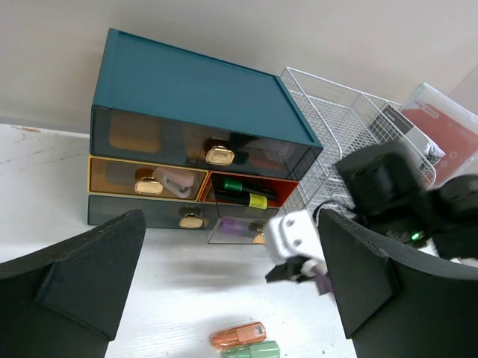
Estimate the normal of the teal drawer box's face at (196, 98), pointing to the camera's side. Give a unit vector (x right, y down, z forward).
x=0.36, y=-0.69, z=-0.63
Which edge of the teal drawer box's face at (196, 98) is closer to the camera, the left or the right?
the left edge
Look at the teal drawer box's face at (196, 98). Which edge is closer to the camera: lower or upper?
the lower edge
